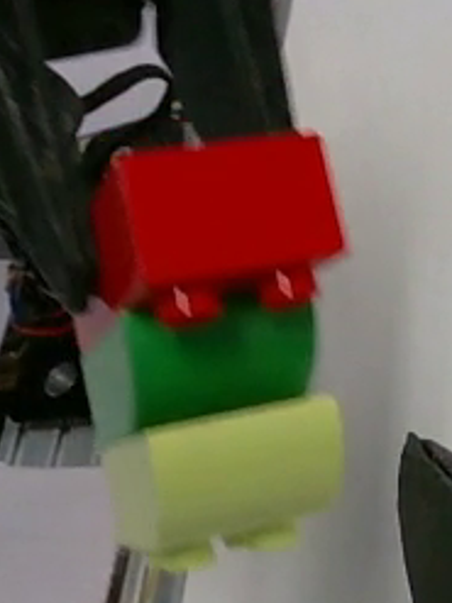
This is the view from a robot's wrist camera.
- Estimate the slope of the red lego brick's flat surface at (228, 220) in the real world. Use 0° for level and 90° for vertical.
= 51 deg
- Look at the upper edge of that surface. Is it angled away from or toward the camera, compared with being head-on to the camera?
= away
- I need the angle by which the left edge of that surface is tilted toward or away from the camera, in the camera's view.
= toward by 16 deg
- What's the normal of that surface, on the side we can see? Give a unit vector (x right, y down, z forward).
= (0.26, -0.16, -0.95)
